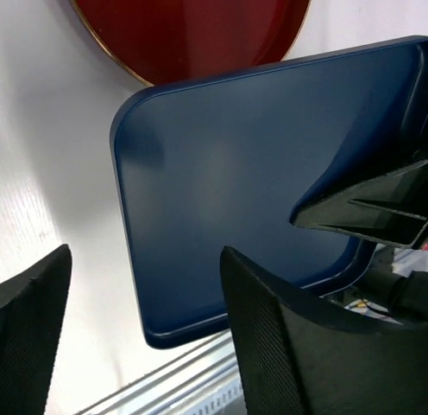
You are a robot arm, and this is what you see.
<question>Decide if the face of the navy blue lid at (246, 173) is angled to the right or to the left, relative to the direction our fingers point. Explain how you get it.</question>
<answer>Normal (right, down, forward): x=0.45, y=0.51, z=-0.73
Fingers: x=-0.12, y=-0.77, z=0.63
Result: right</answer>
